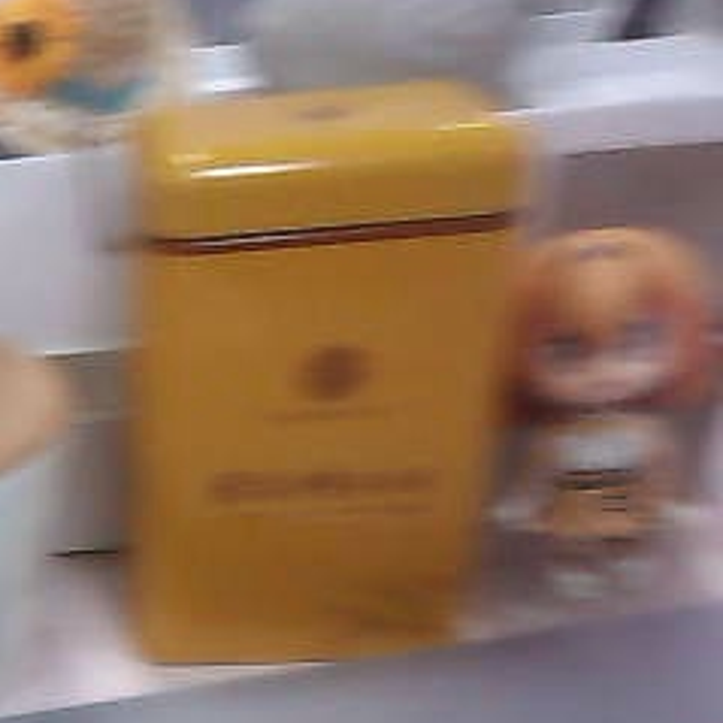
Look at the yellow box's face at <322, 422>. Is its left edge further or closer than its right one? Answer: closer
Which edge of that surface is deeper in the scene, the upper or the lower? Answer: lower
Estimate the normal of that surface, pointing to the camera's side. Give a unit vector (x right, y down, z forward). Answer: [0.18, 0.36, -0.92]
